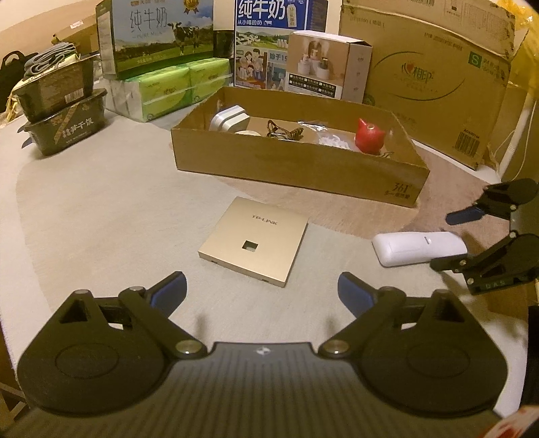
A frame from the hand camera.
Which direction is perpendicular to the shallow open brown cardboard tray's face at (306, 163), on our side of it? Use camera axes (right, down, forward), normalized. x=-0.16, y=0.71, z=-0.69
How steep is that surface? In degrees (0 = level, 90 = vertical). 89°
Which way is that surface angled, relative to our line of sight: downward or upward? Downward
